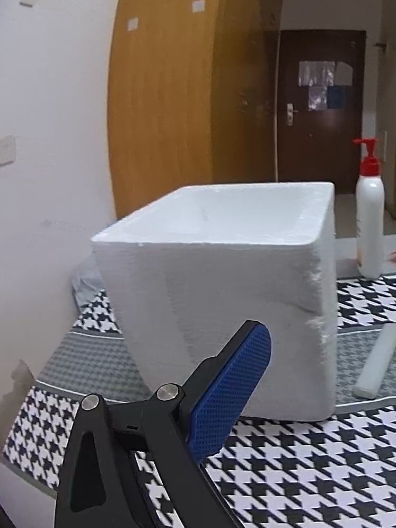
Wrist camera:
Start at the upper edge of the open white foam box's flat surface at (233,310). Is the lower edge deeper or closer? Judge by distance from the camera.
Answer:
Deeper
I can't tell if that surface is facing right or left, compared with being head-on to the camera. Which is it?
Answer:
Left
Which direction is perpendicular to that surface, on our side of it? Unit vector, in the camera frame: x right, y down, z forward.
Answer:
(-0.41, 0.43, -0.81)
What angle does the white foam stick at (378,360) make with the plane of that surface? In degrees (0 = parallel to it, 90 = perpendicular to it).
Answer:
68°
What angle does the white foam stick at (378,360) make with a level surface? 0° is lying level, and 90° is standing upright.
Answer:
1°
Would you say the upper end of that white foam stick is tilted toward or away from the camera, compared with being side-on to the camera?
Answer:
Away
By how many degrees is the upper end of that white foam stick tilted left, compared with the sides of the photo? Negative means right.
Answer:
-23
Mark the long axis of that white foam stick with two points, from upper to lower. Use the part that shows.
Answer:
(395,321) and (361,399)
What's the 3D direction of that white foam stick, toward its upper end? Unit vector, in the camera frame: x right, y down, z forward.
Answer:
(0.71, -0.40, 0.58)
